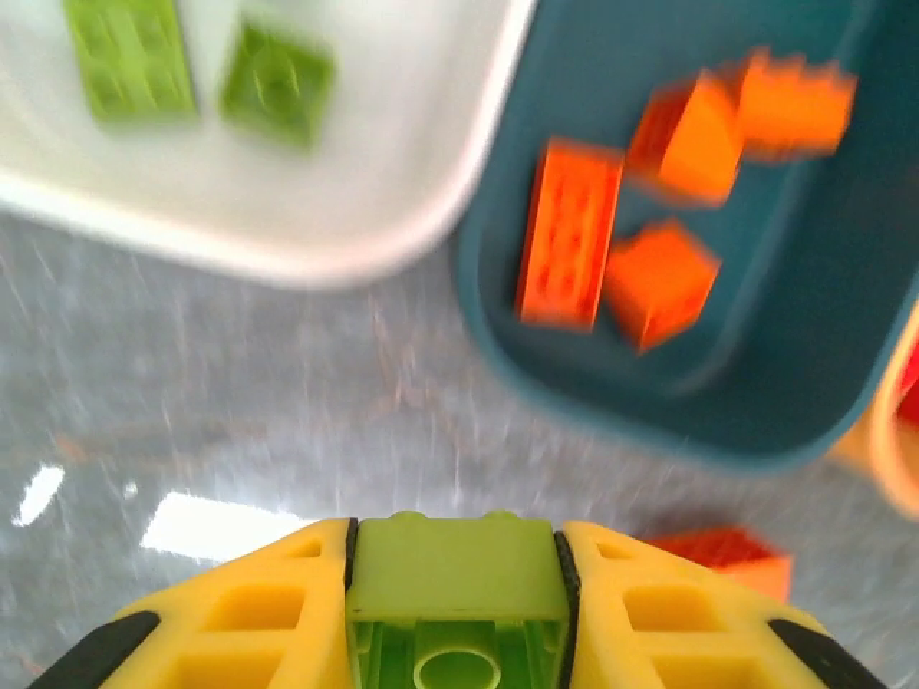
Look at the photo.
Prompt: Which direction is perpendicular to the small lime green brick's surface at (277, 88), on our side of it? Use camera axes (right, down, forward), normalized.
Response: [0.25, 0.18, -0.95]

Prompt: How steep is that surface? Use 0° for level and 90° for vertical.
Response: 1°

